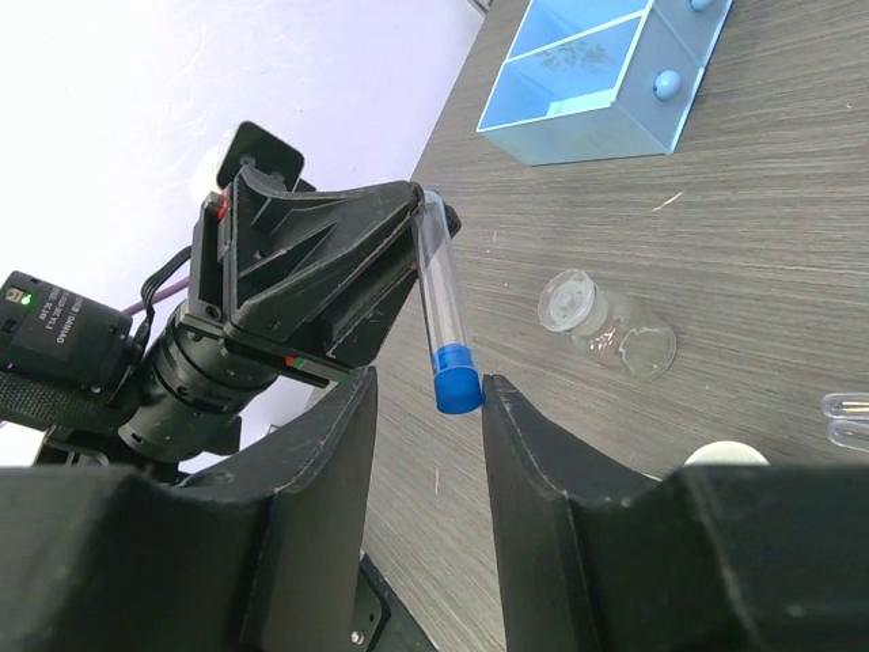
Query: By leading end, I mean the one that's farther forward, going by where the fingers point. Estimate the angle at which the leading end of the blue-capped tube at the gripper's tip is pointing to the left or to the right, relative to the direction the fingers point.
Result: 7 degrees to the left.
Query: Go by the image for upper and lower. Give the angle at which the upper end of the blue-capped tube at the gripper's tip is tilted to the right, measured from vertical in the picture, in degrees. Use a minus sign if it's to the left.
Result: -10
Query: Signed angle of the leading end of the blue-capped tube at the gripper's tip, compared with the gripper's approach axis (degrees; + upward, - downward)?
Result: 3
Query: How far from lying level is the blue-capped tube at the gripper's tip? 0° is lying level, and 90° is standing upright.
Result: 3 degrees.
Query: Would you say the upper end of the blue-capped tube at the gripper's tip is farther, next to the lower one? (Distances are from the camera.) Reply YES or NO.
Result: YES
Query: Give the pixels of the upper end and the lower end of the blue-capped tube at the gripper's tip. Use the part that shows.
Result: (424, 191) and (461, 413)
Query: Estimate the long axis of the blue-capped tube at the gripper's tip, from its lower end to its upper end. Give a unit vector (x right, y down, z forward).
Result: x=-0.12, y=-0.79, z=0.60
